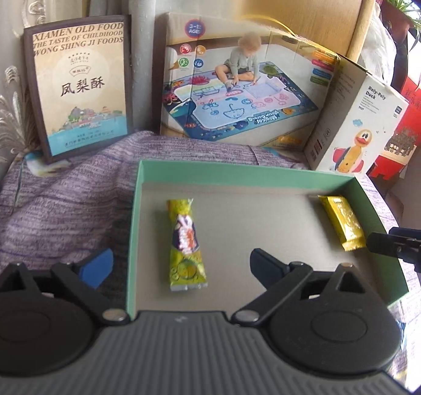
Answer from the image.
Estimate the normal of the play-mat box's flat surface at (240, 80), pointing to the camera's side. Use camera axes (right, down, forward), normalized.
[0.13, 0.76, -0.64]
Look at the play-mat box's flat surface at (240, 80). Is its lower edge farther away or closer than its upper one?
Farther away.
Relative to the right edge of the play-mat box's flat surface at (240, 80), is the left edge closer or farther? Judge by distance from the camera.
Closer.
